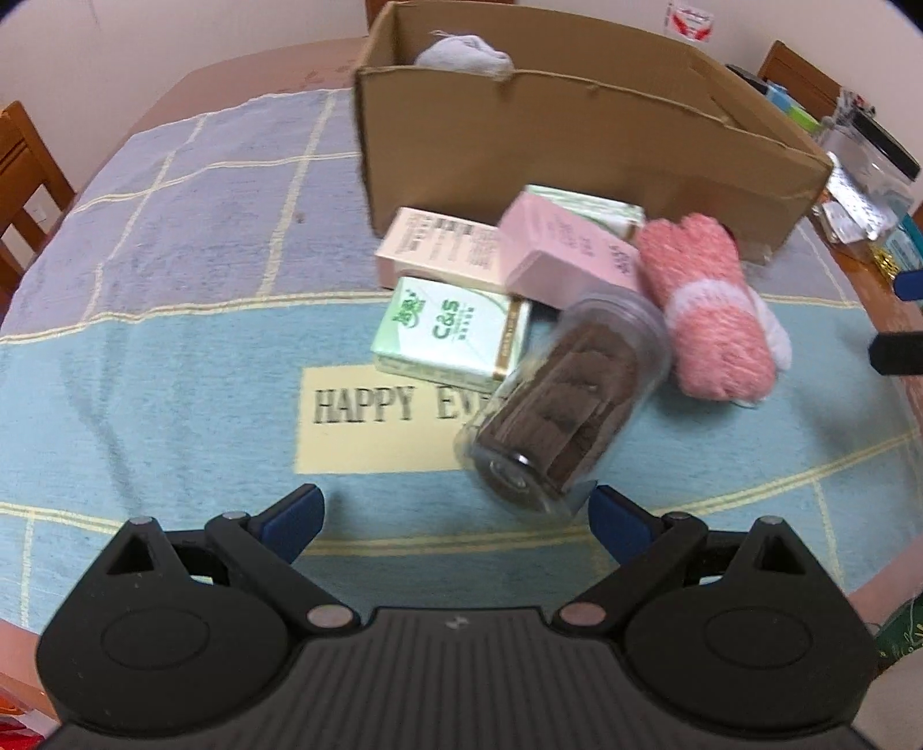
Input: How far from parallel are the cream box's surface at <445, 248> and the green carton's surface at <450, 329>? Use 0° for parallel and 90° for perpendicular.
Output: 3°
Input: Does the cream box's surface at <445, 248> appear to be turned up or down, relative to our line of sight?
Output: up
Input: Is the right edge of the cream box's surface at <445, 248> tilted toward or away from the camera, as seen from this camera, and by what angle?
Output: 4° away from the camera
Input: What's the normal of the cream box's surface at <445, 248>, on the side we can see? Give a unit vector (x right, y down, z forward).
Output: x=0.08, y=-0.48, z=-0.88
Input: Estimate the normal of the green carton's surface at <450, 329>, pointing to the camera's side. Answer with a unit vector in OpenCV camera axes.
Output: x=0.04, y=-0.46, z=-0.89
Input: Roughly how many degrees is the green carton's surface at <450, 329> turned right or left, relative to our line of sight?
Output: 1° right
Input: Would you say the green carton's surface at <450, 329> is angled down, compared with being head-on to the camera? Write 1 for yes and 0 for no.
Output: 0
